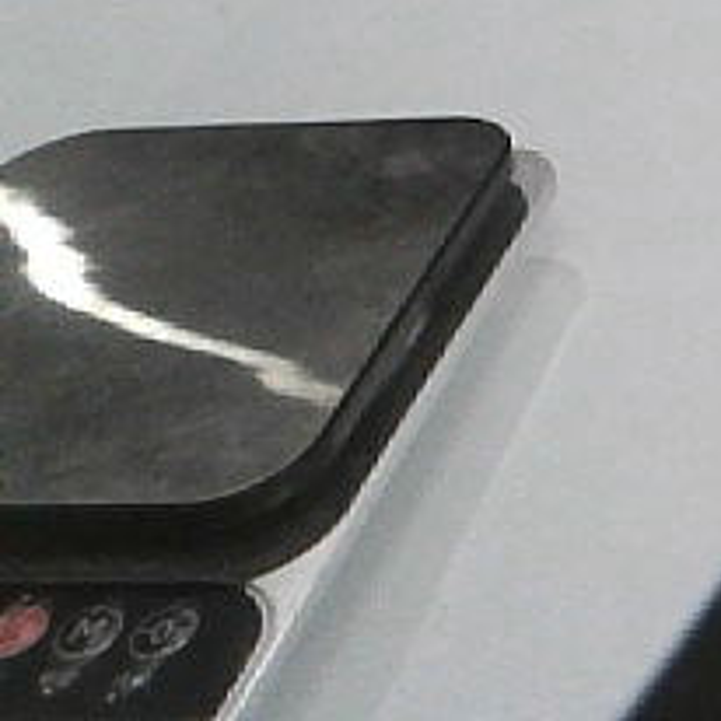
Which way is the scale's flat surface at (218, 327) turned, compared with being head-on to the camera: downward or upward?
up

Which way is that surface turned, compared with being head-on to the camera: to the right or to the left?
left

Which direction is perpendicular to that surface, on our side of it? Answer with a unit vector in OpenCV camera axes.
x=-0.25, y=-0.79, z=-0.56

